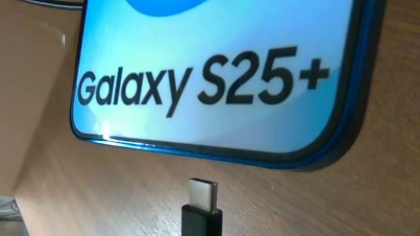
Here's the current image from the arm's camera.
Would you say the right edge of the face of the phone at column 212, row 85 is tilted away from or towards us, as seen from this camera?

Towards

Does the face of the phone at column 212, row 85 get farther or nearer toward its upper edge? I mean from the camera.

Farther

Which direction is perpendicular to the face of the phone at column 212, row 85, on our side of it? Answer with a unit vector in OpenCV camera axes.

(-0.61, -0.20, -0.77)

